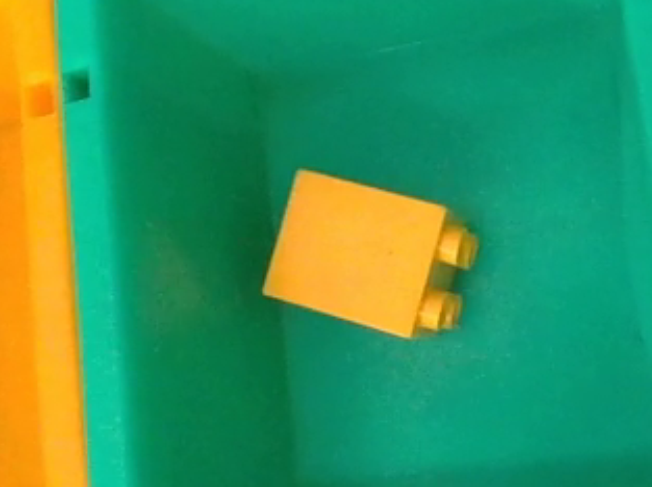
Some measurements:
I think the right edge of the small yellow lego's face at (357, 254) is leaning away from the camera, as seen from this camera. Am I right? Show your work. Normal (right, down, forward): [-0.30, -0.06, -0.95]
Result: no
